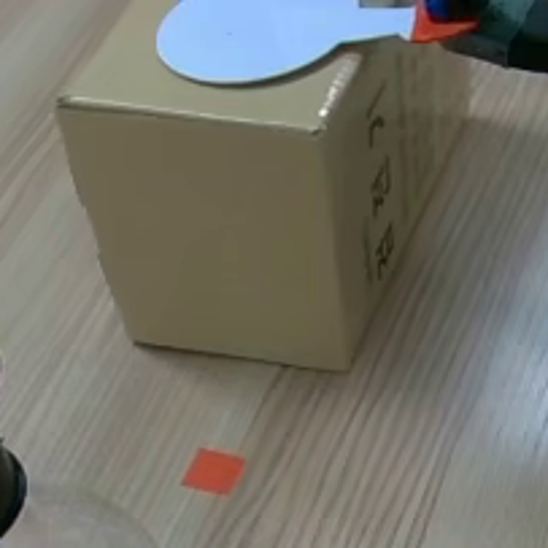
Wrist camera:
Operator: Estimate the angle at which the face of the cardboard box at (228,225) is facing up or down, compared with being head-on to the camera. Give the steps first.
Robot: Normal (right, down, forward): x=-0.33, y=0.63, z=-0.70
Result: 40° down
